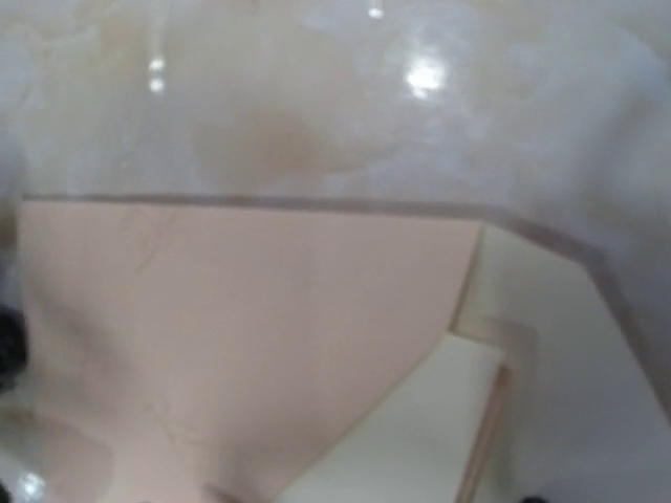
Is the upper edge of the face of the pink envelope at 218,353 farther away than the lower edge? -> Nope.
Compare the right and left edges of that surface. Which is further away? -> Left.
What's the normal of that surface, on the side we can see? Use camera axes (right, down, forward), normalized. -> x=-0.29, y=0.13, z=-0.95
